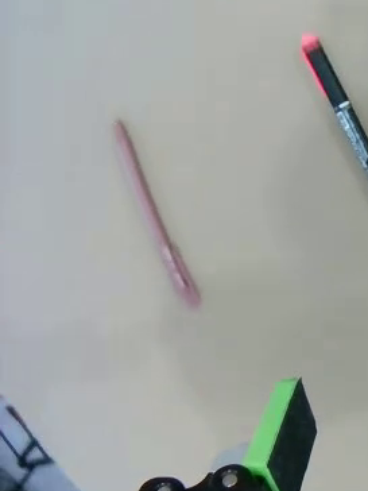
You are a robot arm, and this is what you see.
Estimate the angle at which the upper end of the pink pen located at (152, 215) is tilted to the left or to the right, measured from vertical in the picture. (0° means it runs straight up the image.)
To the left by 23°
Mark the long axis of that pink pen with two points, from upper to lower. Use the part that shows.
(116, 120) and (194, 307)
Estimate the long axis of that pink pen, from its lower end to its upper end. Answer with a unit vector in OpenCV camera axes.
[-0.42, -0.90, -0.13]
